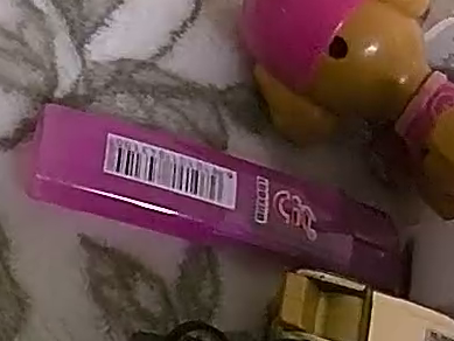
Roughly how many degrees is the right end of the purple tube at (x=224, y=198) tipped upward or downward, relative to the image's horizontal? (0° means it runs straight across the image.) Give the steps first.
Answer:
Ends: right (x=411, y=260); left (x=32, y=151)
Result: Down by 16°
